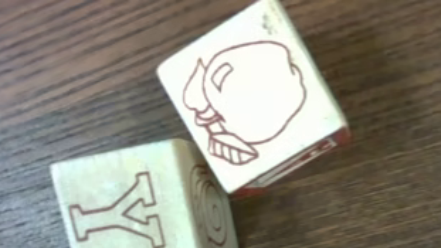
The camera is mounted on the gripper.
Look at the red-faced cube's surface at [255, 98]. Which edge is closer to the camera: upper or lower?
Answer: the lower edge
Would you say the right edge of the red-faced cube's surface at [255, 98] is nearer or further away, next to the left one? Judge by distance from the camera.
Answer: nearer
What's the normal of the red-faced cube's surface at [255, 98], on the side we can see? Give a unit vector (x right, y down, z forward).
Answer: x=-0.28, y=-0.11, z=-0.95
